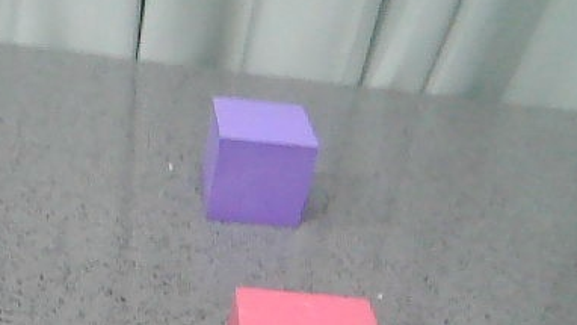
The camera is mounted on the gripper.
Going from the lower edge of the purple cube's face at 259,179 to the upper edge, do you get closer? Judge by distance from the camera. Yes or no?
Yes.
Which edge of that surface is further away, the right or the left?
Right.
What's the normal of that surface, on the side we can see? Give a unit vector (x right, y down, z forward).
x=0.16, y=0.48, z=-0.87
